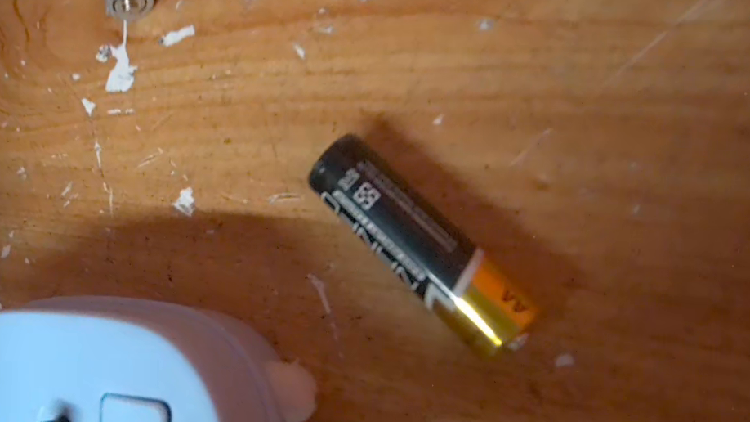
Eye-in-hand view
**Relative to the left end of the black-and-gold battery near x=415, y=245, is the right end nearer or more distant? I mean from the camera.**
nearer

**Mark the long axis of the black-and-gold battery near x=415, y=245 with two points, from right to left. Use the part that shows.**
x=518, y=346 and x=323, y=154

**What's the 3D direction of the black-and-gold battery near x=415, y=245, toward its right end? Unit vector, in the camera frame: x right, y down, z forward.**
(0.69, 0.68, -0.24)

